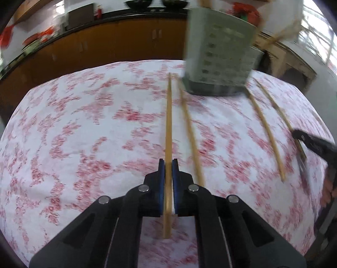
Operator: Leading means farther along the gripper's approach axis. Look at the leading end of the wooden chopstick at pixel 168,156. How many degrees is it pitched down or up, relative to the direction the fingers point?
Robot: up by 36°
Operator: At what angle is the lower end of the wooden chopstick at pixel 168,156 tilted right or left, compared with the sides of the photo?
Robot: left by 1°
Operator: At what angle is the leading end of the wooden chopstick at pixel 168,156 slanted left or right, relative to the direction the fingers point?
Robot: right by 1°
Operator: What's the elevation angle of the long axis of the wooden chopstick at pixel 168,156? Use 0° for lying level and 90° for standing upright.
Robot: 1°
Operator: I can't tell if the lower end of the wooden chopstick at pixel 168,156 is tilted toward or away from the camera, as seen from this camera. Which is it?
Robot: toward
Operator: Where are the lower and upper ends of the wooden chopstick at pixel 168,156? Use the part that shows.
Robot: 167,238 and 169,73
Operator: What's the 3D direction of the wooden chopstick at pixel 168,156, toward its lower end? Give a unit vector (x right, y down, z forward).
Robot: (-0.01, 0.79, -0.61)
